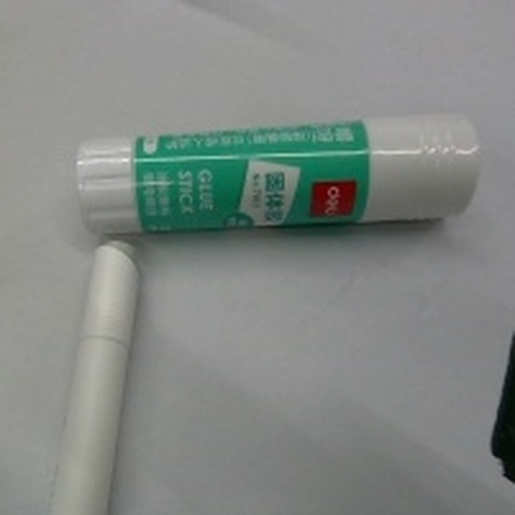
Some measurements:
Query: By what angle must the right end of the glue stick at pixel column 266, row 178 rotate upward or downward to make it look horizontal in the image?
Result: Turn it 4° down.
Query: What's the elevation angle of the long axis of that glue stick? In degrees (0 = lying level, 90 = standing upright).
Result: 1°.
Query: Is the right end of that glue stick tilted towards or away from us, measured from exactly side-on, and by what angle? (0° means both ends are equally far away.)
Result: 5° away.
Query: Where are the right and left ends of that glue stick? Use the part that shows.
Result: column 478, row 165 and column 78, row 191
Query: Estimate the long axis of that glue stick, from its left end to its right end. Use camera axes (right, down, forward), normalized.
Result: (1.00, -0.05, 0.06)
